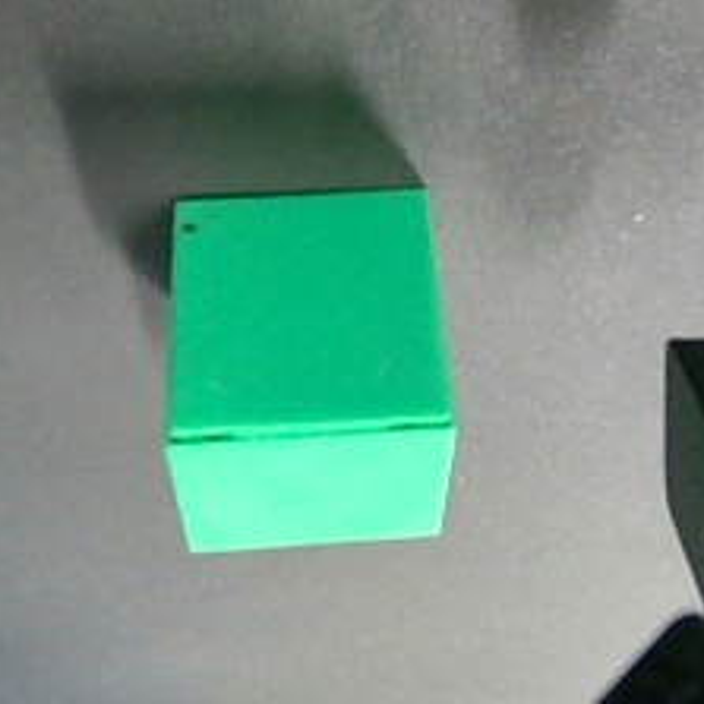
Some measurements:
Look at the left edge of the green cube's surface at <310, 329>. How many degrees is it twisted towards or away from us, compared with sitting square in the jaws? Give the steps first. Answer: Normal (right, down, forward): x=0.00, y=-0.40, z=-0.92
Line between the fingertips: x=1.00, y=-0.01, z=-0.04
Result: 3° towards
